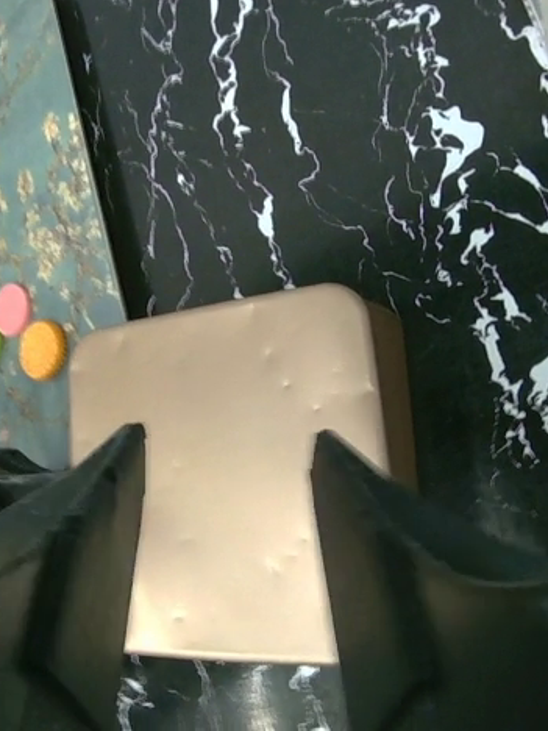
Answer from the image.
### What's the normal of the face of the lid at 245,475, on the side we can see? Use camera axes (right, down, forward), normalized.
[-0.43, -0.07, -0.90]

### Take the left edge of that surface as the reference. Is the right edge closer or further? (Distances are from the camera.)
closer

